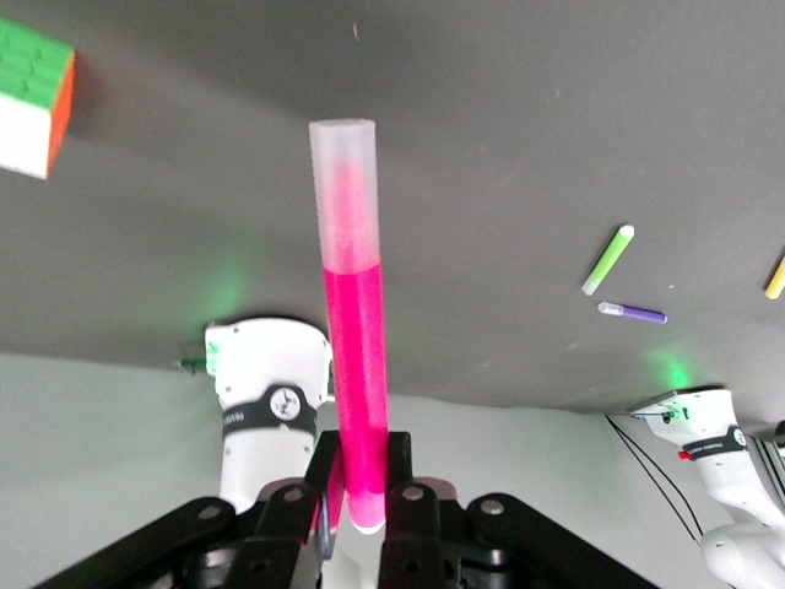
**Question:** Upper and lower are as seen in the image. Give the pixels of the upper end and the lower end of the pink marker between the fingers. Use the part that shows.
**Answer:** x=341, y=120 and x=371, y=533

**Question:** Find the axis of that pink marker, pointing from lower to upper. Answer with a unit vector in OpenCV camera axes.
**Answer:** [-0.03, -0.92, -0.40]

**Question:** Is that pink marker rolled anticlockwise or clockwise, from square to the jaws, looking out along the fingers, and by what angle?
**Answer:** 1° anticlockwise

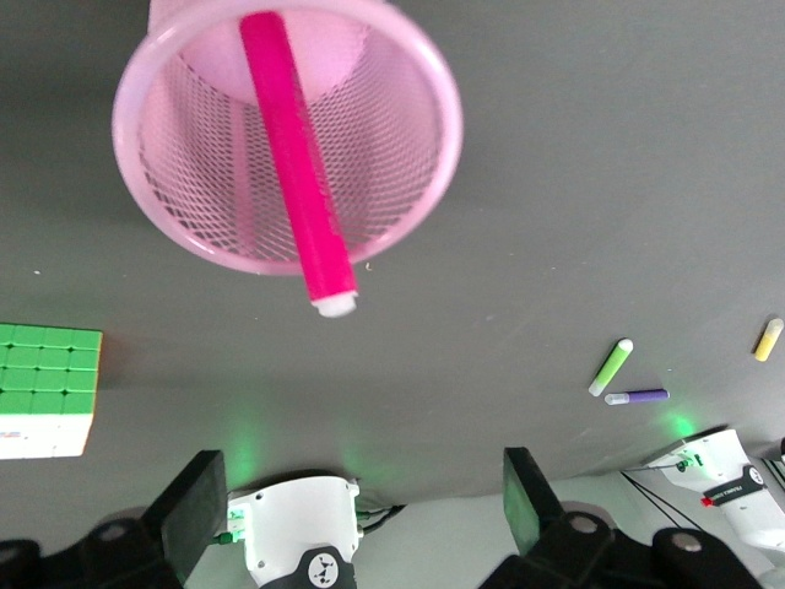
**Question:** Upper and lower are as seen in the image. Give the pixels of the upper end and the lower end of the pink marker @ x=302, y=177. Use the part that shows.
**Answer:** x=256, y=13 and x=341, y=315

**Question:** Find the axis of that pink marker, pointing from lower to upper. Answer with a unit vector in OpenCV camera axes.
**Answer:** [-0.27, -0.96, 0.00]

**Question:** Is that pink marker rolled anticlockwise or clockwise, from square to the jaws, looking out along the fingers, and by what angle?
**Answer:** 15° anticlockwise

